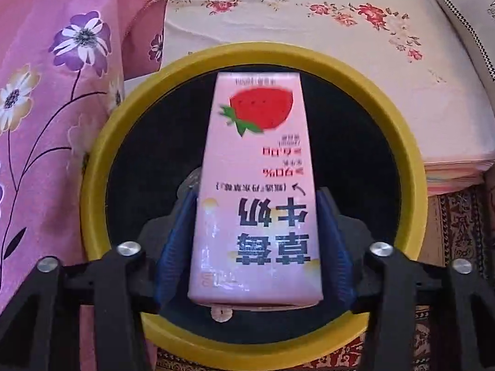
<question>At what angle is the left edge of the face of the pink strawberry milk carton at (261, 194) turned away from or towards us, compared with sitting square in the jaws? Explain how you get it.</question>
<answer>Normal (right, down, forward): x=-0.01, y=-0.51, z=-0.86
Line between the fingertips: x=1.00, y=0.00, z=-0.02
Result: 0 degrees.</answer>
